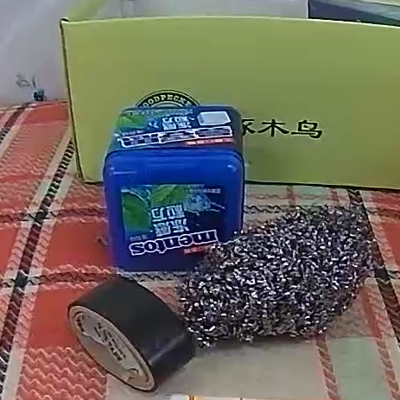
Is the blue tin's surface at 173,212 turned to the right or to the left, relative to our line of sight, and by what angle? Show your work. Normal (right, down, forward): (-0.03, 0.54, -0.84)
Result: 4 degrees left.
